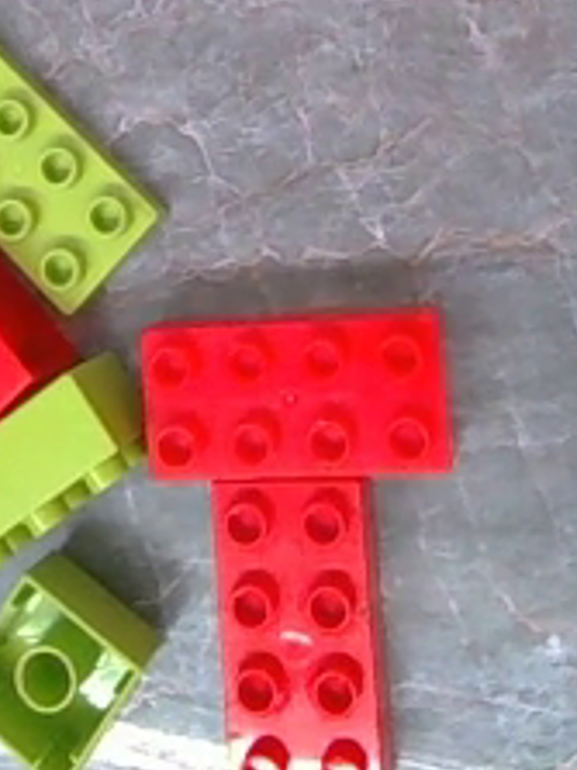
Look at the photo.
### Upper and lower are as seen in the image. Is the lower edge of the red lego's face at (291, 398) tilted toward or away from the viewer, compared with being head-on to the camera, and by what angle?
Away by 8°

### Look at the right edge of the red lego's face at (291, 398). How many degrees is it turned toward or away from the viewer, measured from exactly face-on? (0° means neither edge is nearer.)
Toward by 8°

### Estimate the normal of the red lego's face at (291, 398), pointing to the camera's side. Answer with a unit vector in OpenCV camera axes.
x=-0.14, y=0.13, z=-0.98

